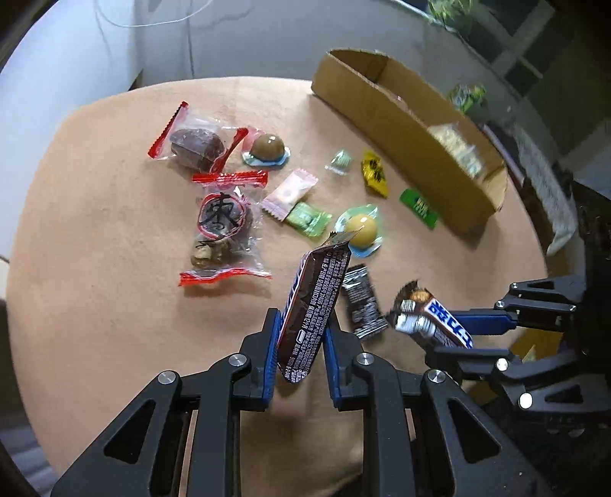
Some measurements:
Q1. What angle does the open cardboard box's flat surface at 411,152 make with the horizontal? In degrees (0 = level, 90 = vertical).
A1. 83 deg.

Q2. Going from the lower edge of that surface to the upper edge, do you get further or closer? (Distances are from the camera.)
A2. Closer.

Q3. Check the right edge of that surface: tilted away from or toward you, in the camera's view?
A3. Toward me.

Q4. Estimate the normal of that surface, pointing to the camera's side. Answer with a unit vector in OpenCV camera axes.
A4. [-0.72, 0.61, -0.32]

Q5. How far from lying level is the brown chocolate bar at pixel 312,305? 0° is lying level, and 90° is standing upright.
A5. 22 deg.

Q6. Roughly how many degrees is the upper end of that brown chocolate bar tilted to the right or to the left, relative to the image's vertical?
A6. To the right by 19 deg.

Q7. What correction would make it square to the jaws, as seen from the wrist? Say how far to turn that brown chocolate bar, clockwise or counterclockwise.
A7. Turn it counterclockwise by 18 deg.

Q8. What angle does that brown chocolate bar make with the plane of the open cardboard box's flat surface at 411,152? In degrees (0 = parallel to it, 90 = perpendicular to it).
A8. 56 deg.

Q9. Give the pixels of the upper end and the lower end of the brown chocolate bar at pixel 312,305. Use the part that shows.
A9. 336,228 and 285,381

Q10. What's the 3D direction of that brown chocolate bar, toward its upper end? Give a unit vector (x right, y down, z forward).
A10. [0.31, -0.95, 0.06]

